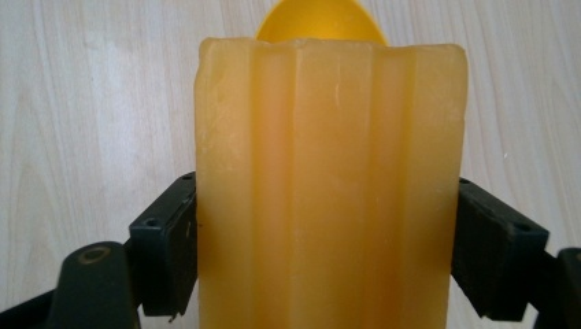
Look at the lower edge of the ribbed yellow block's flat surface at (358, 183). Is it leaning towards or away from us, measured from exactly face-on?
away
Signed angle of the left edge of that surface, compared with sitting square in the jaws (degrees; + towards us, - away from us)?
4
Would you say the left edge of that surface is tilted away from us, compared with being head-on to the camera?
no
